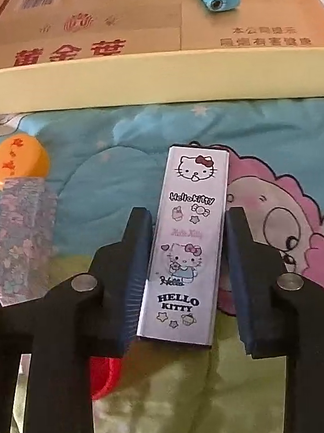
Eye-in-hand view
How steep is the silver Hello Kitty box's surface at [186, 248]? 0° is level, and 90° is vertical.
6 degrees
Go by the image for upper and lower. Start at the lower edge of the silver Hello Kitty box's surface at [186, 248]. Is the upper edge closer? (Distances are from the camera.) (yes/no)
no
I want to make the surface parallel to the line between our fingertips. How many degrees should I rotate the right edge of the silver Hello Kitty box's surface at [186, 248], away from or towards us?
turn it towards us by 2 degrees
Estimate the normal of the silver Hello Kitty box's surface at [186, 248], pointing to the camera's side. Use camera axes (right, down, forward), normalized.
(-0.04, -0.34, -0.94)
